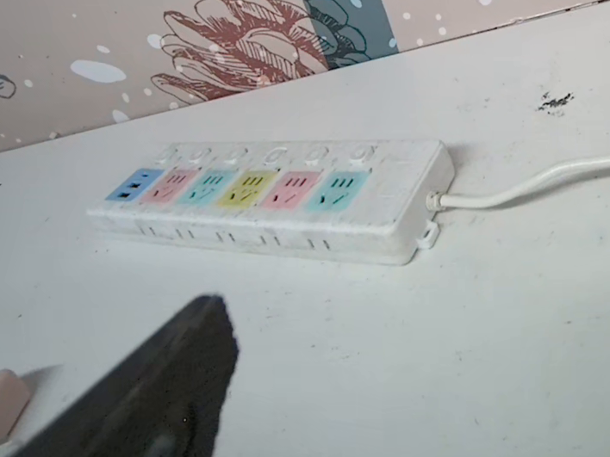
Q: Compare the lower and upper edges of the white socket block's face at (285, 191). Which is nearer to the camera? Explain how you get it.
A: Normal (right, down, forward): (-0.45, -0.69, -0.56)
Result: The lower edge
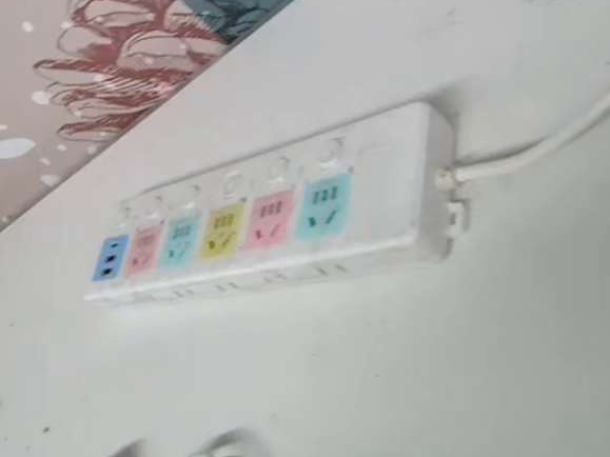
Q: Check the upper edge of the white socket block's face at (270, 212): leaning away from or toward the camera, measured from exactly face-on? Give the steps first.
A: Normal (right, down, forward): (-0.65, -0.40, -0.65)
Result: Away from the camera
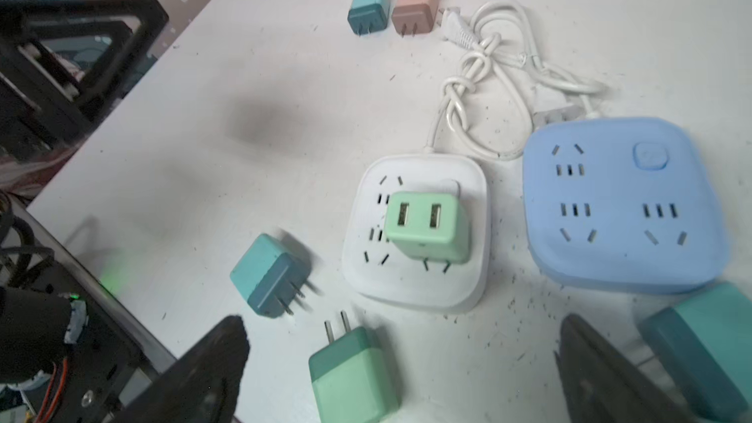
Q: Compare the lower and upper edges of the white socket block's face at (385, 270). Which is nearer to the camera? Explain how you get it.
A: Normal (right, down, forward): (-0.37, -0.37, -0.85)
Result: The lower edge
